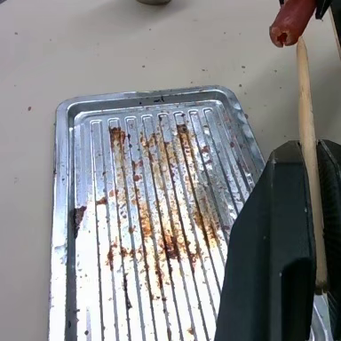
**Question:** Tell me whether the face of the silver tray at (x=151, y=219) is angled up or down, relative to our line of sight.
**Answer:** up

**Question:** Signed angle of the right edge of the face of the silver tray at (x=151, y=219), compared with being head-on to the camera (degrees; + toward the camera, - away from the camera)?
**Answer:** 3

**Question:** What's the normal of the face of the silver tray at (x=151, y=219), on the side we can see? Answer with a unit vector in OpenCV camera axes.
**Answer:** x=0.00, y=-0.58, z=-0.82

